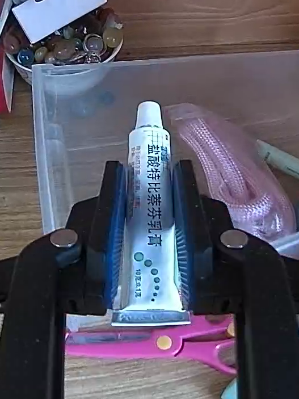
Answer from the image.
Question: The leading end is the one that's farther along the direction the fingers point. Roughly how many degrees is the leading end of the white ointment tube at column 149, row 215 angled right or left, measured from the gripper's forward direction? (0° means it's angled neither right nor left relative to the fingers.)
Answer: 0 degrees.

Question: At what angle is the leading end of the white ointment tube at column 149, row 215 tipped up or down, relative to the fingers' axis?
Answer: Up by 22 degrees.

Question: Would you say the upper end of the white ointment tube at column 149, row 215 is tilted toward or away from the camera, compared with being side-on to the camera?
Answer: Away from the camera.

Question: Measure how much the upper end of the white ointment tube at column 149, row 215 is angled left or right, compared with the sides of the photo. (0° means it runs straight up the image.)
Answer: 0 degrees.

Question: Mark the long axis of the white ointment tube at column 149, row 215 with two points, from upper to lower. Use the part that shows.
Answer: column 150, row 101 and column 149, row 327

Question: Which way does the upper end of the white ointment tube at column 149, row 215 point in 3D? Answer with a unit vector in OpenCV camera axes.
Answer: x=0.00, y=-0.83, z=0.56

